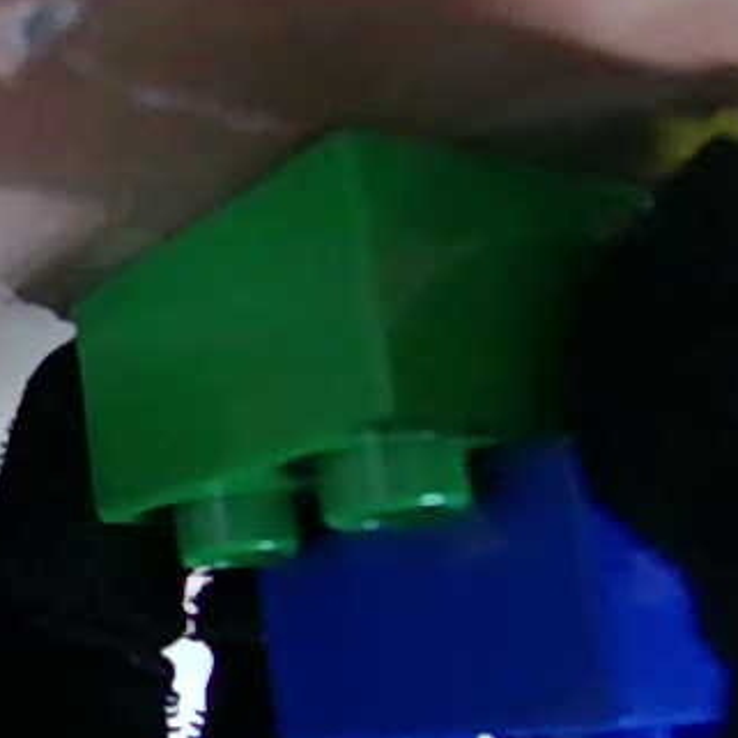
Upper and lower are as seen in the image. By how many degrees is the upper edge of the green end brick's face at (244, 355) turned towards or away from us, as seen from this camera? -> 3° away from us.
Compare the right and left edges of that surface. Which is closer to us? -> The right edge.
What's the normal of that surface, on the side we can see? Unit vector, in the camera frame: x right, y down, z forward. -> [-0.67, -0.03, -0.74]
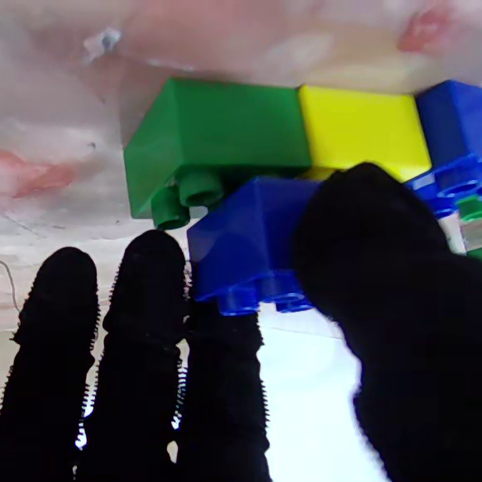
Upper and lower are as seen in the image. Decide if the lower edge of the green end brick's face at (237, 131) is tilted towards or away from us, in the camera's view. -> Towards us.
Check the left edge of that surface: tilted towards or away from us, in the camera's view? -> Towards us.
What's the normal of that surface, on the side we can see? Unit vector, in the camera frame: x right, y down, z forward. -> [0.53, -0.24, -0.82]
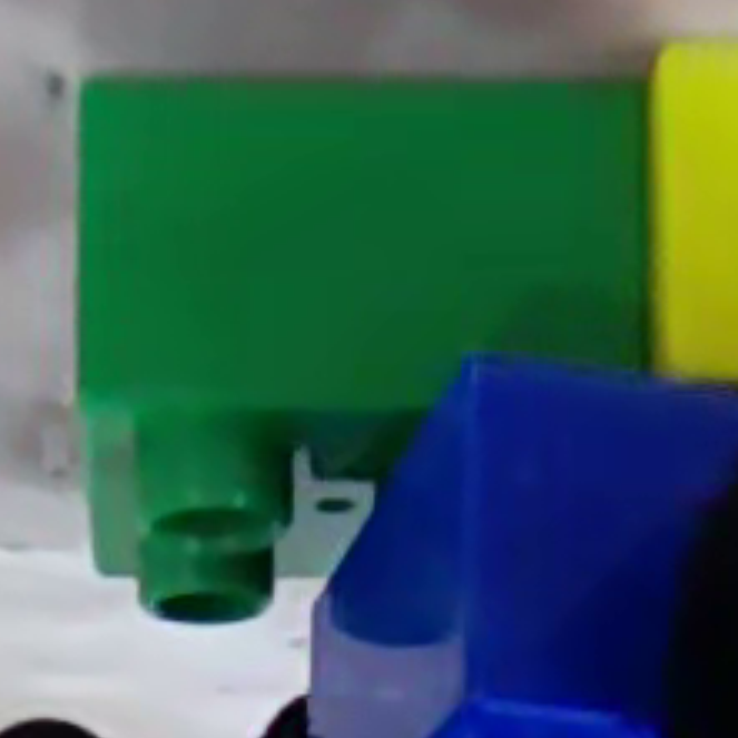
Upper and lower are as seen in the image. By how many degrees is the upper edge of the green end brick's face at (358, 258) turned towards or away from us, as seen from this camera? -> 15° away from us.
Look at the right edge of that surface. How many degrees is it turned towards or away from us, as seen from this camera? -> 5° away from us.
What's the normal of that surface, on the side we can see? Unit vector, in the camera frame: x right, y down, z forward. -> [0.09, -0.20, -0.98]
